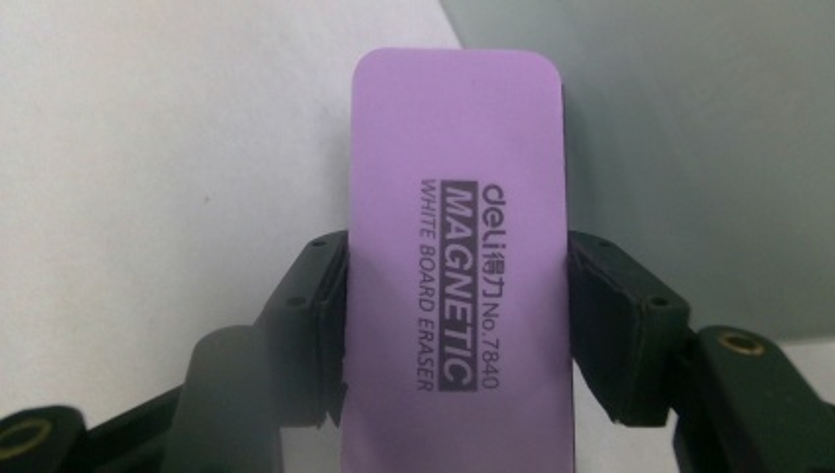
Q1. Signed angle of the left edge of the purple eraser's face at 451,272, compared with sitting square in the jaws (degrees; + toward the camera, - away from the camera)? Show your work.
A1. Normal (right, down, forward): (-0.01, -0.07, -1.00)
Line between the fingertips: (1.00, 0.01, 0.01)
Result: -1

